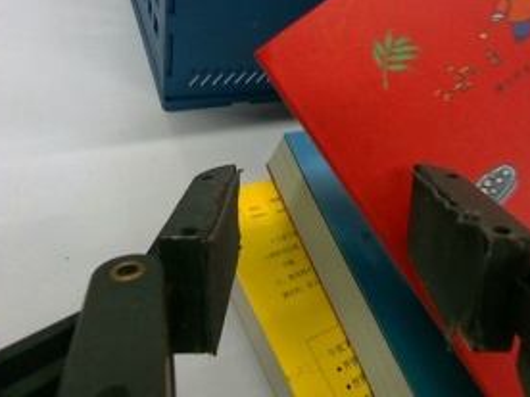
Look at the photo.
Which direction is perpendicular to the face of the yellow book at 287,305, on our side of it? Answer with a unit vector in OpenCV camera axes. (0.20, -0.56, -0.80)
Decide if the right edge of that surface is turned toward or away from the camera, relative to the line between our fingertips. away from the camera
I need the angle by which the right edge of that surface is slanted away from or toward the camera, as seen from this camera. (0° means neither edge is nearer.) 15° away from the camera
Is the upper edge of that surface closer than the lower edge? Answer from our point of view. nope
